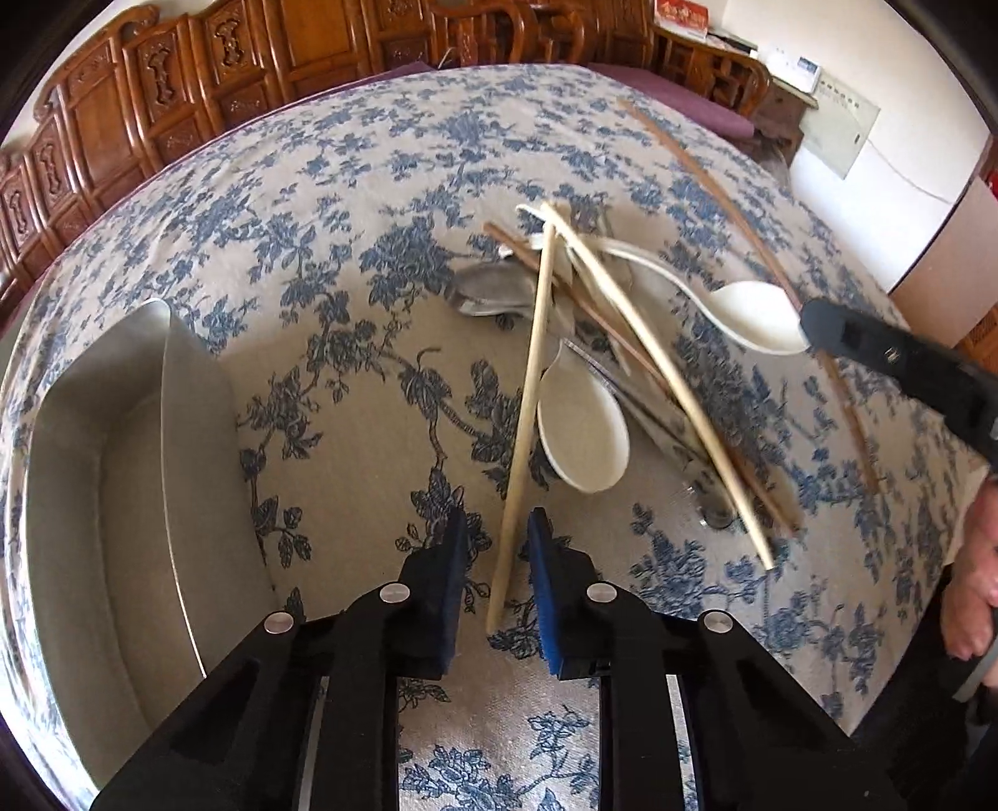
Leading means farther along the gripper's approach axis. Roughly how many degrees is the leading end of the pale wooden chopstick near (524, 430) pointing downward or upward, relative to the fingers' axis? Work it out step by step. Ends: upper (552, 224); lower (492, 635)
Axis, lower to upper (right, down, forward): [0.16, -0.92, 0.35]
Fingers: [-0.01, -0.22, 0.98]
Result: 57° upward
